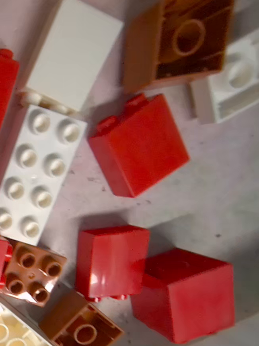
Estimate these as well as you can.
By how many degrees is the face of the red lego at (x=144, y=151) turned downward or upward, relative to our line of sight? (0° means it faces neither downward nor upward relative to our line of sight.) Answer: 1 degree down
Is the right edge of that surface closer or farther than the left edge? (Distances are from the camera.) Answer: farther
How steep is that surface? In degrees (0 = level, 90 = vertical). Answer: 2 degrees
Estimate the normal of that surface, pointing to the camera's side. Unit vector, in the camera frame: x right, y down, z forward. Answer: x=0.59, y=0.06, z=-0.80
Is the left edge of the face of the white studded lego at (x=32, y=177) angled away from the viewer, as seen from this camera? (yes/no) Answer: no
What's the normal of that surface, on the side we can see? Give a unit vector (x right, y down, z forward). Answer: x=0.59, y=0.09, z=-0.80
